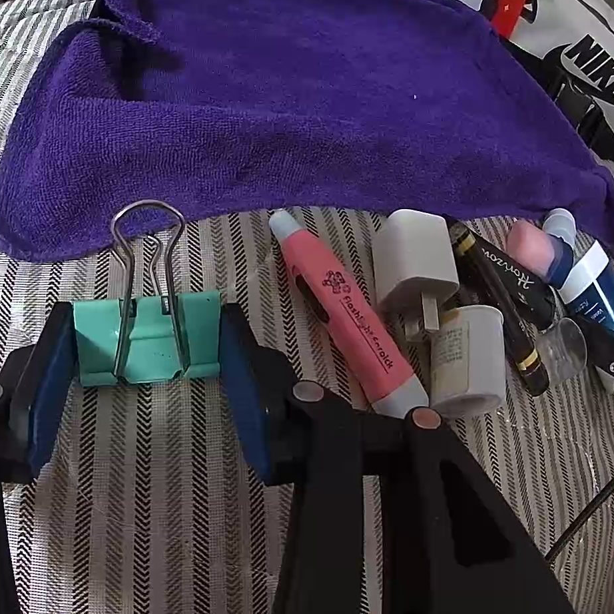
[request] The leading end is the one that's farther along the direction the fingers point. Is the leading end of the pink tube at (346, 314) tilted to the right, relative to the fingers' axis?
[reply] Nope
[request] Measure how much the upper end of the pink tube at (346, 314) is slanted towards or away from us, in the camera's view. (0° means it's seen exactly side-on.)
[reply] Away from us by 7 deg
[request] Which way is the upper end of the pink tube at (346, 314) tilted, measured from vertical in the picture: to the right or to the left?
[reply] To the left
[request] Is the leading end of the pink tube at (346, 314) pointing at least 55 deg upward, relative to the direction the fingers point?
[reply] Nope
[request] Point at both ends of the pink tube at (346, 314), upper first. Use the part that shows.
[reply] (274, 212) and (409, 418)
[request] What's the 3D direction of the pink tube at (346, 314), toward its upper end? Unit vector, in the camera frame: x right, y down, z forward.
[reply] (-0.55, -0.82, 0.17)
